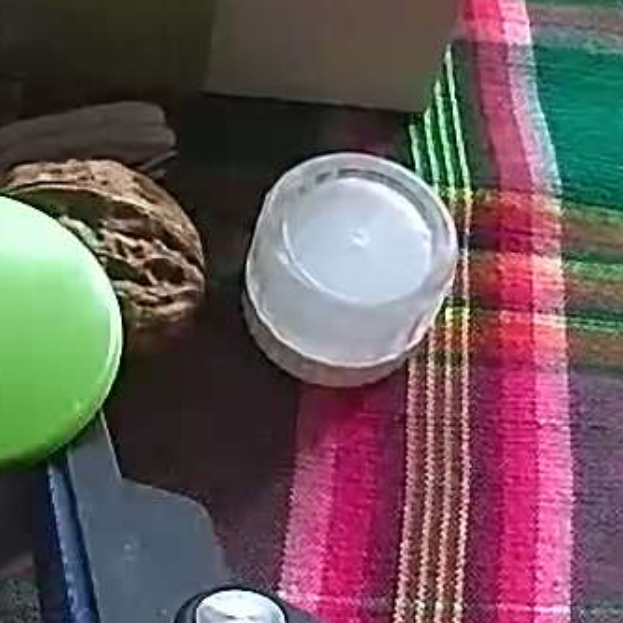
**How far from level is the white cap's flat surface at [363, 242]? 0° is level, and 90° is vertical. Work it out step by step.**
Normal (right, down, forward): x=0.18, y=-0.49, z=-0.85
Up: x=0.18, y=-0.53, z=-0.83
Result: 2 deg

